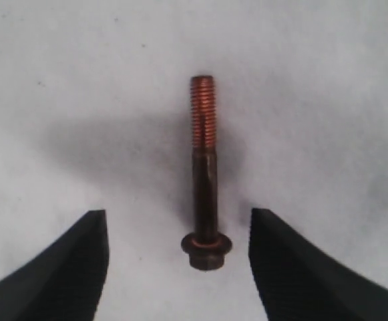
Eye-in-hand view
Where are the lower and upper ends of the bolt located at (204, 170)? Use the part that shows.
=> (206, 270) and (202, 75)
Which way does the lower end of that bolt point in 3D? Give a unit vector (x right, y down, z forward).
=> [0.02, 0.99, 0.15]
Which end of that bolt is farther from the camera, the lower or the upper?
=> Lower.
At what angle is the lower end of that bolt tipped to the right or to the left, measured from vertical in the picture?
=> 1 deg right.
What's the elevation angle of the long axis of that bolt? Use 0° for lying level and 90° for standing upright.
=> 8 deg.
